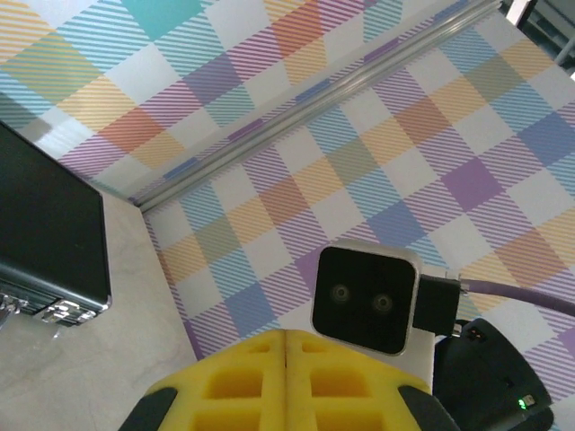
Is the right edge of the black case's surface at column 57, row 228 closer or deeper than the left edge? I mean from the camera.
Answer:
deeper
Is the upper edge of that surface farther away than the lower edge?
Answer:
yes
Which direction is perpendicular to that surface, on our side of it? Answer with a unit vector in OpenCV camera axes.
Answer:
(0.88, -0.48, -0.05)
